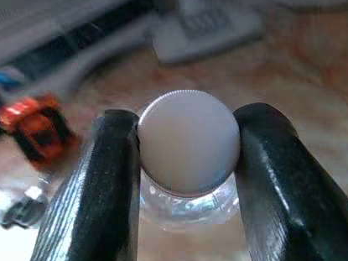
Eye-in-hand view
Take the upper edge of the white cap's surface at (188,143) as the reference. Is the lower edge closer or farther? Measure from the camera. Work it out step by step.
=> Normal (right, down, forward): [-0.03, -0.28, -0.96]
Result: Closer
